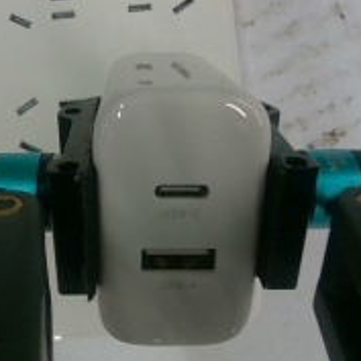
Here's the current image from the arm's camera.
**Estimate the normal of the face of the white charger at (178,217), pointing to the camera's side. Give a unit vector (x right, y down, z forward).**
x=0.12, y=0.36, z=-0.92

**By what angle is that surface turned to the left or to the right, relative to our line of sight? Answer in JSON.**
{"direction": "right", "degrees": 7}

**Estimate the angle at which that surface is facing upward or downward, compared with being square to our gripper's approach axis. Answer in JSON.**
{"direction": "down", "degrees": 1}

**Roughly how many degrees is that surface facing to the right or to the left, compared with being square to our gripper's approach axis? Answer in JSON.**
{"direction": "none", "degrees": 0}

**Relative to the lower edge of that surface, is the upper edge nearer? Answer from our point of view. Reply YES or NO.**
YES

